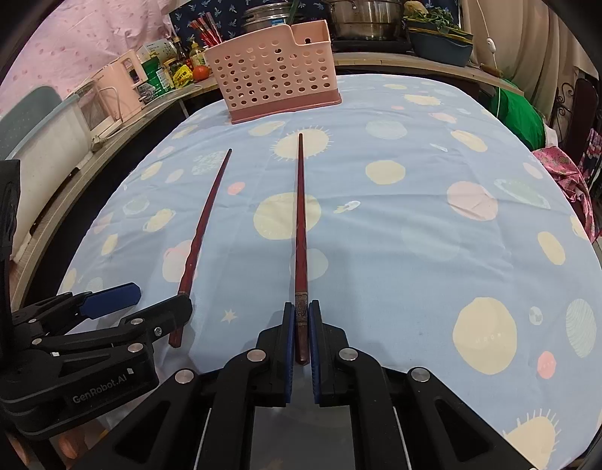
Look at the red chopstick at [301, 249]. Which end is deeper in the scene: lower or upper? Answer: The upper end.
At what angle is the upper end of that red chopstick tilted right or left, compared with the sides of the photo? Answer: 0°.
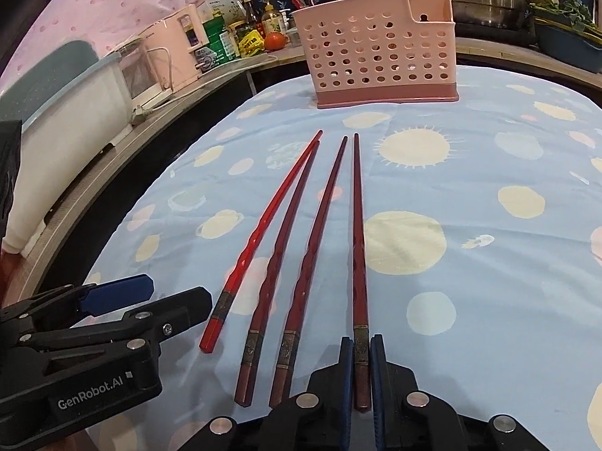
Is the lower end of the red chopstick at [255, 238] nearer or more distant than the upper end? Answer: Nearer.
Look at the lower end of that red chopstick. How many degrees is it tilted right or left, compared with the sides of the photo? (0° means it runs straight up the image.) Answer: Left by 28°.
